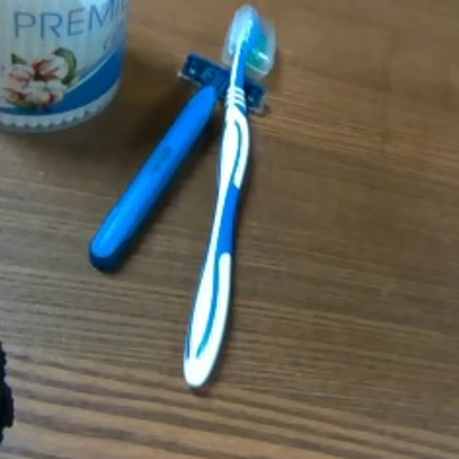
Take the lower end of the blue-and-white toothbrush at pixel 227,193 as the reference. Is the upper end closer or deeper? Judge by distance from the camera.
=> deeper
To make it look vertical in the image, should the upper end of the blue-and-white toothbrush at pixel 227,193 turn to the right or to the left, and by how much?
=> turn it left by 8°
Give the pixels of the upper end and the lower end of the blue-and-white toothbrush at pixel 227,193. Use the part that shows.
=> 253,7 and 201,388
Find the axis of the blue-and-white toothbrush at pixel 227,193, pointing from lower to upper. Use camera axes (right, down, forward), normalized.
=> x=0.10, y=-0.87, z=0.49
